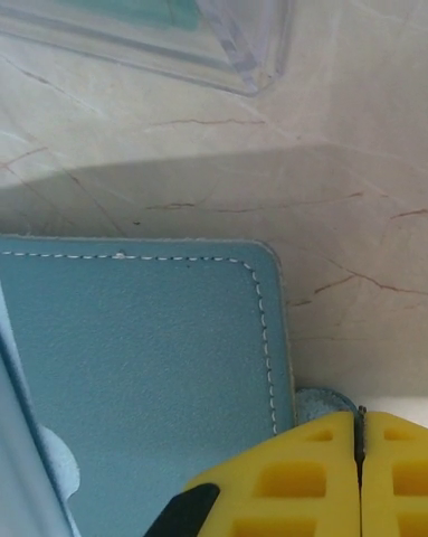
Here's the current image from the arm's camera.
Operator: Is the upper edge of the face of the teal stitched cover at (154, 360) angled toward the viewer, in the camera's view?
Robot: yep
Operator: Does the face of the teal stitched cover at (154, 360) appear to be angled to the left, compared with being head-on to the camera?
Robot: yep
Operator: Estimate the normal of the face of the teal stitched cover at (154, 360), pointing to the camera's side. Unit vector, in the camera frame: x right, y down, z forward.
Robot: [-0.42, 0.32, -0.85]
